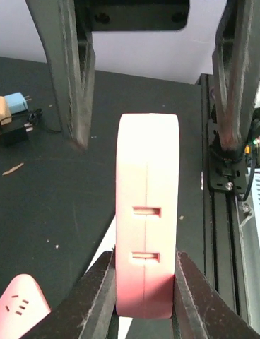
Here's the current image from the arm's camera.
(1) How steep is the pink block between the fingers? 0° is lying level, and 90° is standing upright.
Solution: 49°.
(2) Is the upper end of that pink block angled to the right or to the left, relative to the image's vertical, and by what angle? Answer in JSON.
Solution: {"direction": "left", "degrees": 1}
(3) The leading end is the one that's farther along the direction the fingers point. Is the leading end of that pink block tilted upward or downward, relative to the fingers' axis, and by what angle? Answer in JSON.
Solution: {"direction": "up", "degrees": 73}
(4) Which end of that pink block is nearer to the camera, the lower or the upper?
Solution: The upper end.
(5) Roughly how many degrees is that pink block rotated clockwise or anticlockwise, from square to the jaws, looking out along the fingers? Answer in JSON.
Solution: {"direction": "anticlockwise", "degrees": 1}
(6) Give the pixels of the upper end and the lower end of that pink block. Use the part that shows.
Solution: [145, 113] and [147, 317]
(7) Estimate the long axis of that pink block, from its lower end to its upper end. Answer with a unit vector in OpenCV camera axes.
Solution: [-0.02, -0.99, -0.14]
